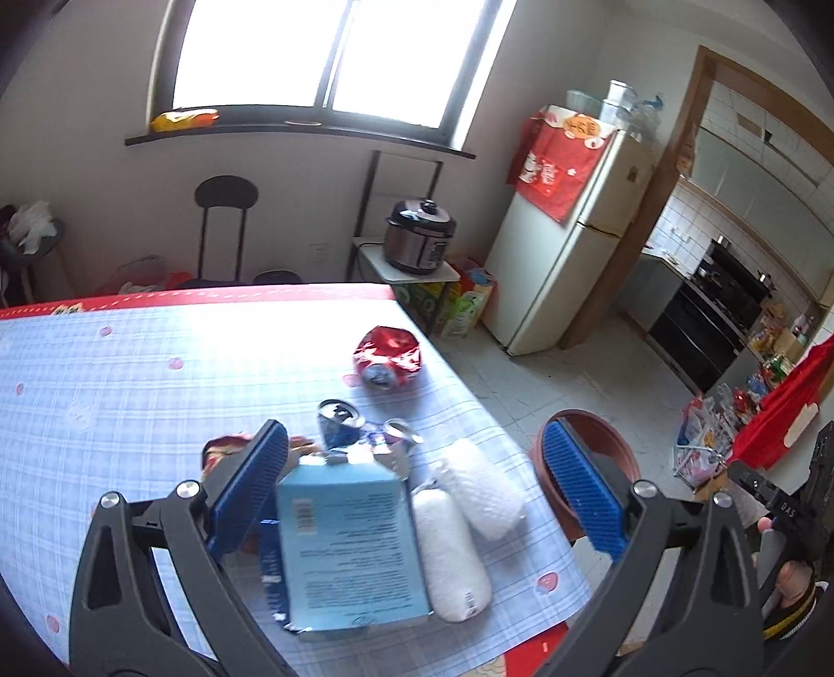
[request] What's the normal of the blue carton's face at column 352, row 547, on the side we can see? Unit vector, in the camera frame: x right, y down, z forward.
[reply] [0.29, -0.58, -0.76]
